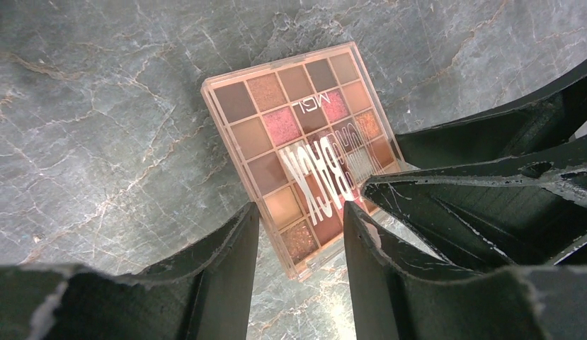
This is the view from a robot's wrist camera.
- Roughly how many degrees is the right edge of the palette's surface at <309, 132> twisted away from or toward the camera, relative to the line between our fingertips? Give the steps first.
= Normal (right, down, forward): x=0.45, y=-0.18, z=-0.87
Line between the fingertips: x=1.00, y=-0.01, z=-0.04
Result: 29° away
